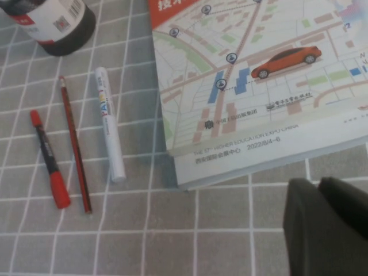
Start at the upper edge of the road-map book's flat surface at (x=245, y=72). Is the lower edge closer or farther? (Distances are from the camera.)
Closer
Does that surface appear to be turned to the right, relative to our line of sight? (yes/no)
No
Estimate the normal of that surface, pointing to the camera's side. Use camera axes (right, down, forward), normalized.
[-0.32, -0.41, -0.85]
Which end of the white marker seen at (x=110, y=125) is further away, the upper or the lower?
Upper
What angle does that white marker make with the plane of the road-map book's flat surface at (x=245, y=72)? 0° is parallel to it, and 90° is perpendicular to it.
1°
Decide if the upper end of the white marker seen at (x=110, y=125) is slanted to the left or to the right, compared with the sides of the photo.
Left
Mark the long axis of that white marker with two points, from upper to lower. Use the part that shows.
(x=100, y=67) and (x=119, y=181)
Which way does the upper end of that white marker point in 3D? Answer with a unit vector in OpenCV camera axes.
[-0.24, -0.85, 0.48]
